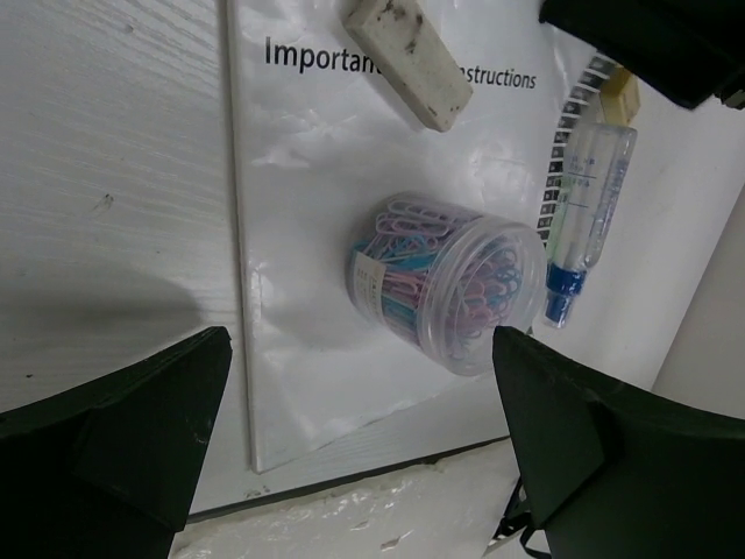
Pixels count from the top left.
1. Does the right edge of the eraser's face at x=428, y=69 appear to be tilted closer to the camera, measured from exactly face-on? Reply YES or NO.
NO
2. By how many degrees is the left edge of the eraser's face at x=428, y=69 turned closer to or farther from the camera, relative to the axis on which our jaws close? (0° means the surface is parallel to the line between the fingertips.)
34 degrees closer.
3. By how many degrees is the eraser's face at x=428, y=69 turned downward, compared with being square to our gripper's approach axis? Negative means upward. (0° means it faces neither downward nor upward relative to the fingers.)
-16
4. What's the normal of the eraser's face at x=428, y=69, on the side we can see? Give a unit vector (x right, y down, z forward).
(0.56, 0.46, -0.69)
